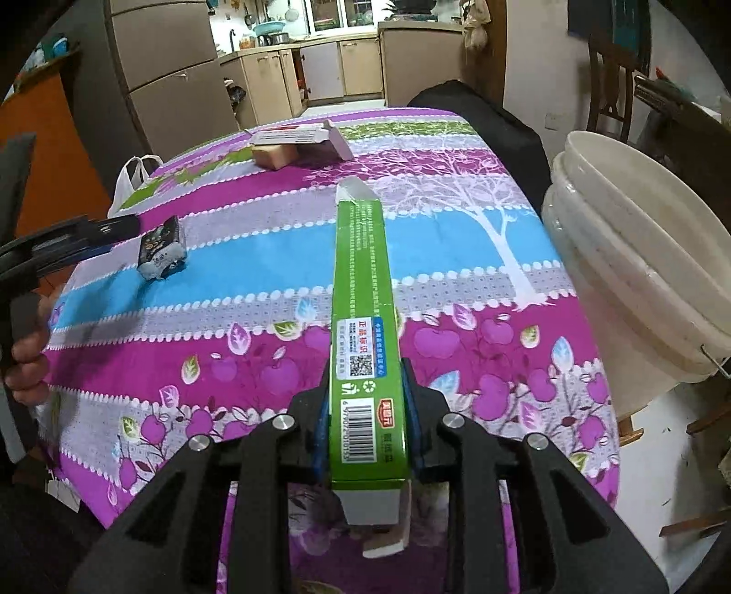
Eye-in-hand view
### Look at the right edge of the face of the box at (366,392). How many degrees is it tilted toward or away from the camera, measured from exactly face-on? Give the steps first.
Normal (right, down, forward): x=-0.05, y=-0.62, z=-0.79
Result: toward by 3 degrees

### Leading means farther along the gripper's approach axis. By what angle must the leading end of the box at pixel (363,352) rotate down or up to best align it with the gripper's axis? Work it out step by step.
Ends: upper (357,177); lower (371,525)
Axis, lower to upper (right, down, forward): x=-0.04, y=-0.79, z=0.61
Fingers: x=0.01, y=-0.23, z=0.97
Result: turn it down by 39 degrees

